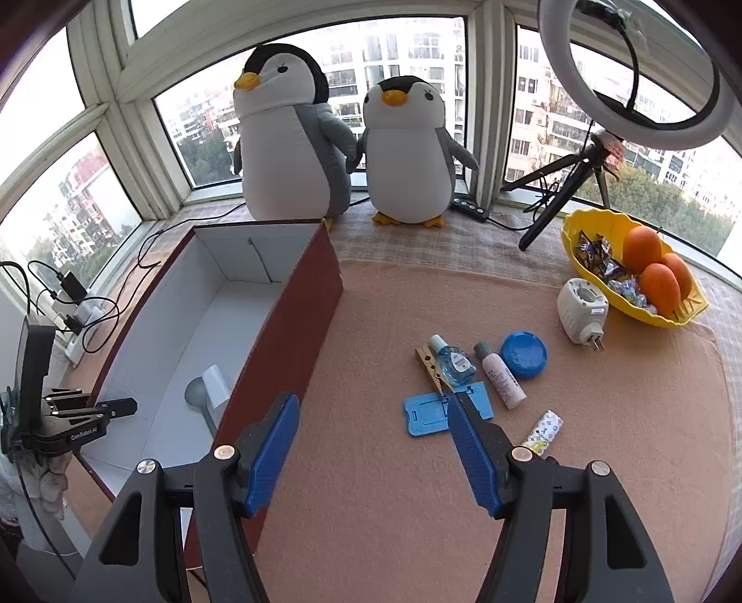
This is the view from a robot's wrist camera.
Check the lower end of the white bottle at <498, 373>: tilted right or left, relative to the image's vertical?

Right.

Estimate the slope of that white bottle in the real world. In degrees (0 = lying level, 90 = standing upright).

5°.

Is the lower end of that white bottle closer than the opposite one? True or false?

True.

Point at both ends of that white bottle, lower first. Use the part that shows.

<519, 404> and <477, 343>

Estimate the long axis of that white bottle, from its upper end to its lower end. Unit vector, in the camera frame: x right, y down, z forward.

[0.35, 0.65, -0.67]

